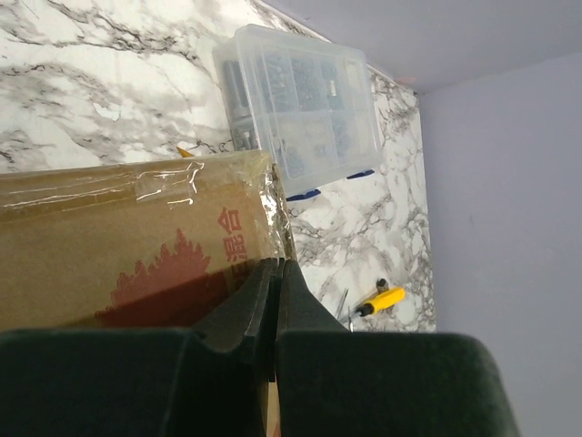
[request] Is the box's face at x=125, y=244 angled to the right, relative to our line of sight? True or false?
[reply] True.
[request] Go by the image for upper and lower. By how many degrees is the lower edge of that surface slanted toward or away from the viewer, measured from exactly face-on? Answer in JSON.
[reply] {"direction": "toward", "degrees": 1}
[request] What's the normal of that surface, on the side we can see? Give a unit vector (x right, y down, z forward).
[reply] [0.76, -0.07, -0.65]
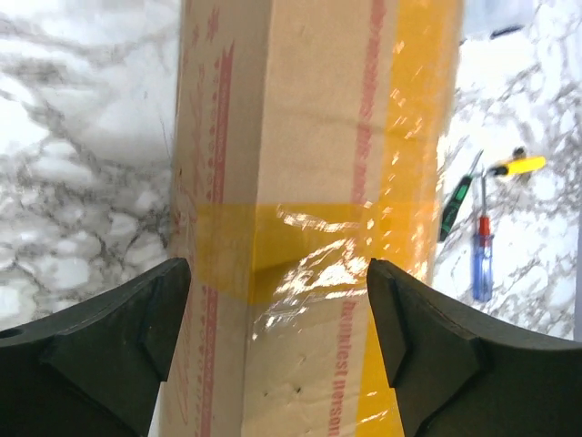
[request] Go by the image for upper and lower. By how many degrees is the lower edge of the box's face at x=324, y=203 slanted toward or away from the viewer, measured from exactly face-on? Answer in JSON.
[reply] {"direction": "away", "degrees": 4}
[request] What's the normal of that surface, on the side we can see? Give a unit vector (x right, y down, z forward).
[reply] [0.50, 0.09, -0.86]
